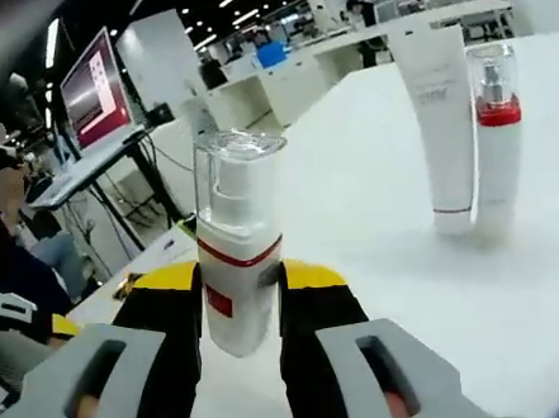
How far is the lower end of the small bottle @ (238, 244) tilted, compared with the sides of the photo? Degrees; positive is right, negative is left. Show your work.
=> Ends: lower (238, 356); upper (239, 130)
Result: 0
